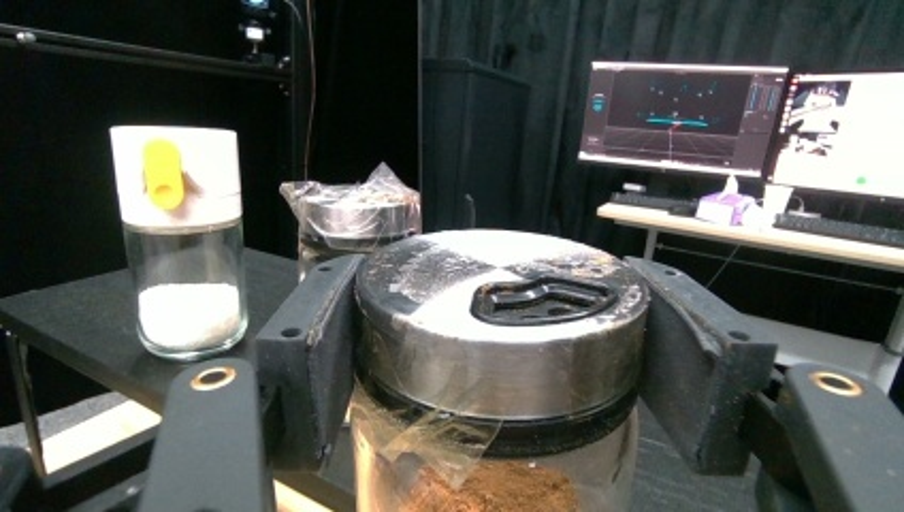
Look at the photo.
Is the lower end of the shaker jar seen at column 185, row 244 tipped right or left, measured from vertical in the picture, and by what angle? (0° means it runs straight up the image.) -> Right by 4°
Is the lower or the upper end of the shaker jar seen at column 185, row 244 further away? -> The lower end
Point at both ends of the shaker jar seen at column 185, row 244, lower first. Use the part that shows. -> column 194, row 359 and column 176, row 127
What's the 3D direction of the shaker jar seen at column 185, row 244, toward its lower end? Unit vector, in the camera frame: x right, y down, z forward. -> x=-0.14, y=0.92, z=0.37
